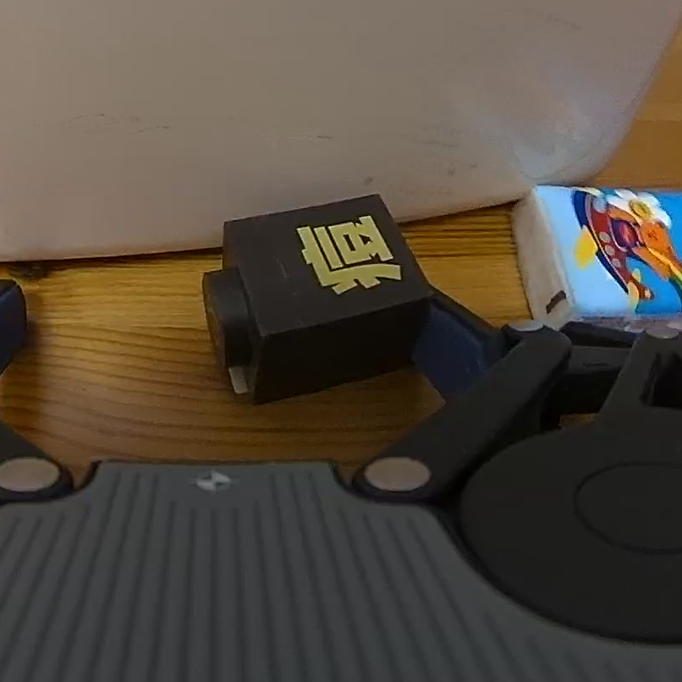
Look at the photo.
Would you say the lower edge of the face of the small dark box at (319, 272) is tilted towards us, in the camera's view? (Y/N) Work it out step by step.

Normal (right, down, forward): [0.11, -0.55, -0.83]
Result: Y

